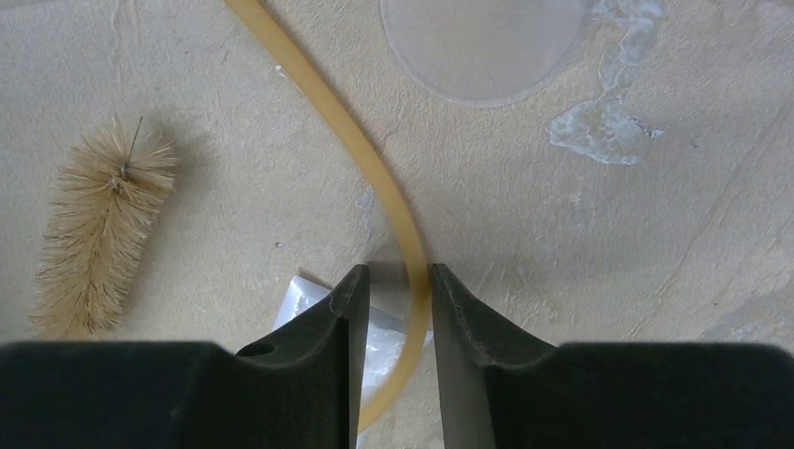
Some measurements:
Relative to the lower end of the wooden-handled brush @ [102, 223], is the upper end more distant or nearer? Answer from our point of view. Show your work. Ends: upper [140, 117]; lower [60, 339]
Axis, lower to upper (right, down, forward): x=0.50, y=-0.82, z=-0.27
Result: nearer
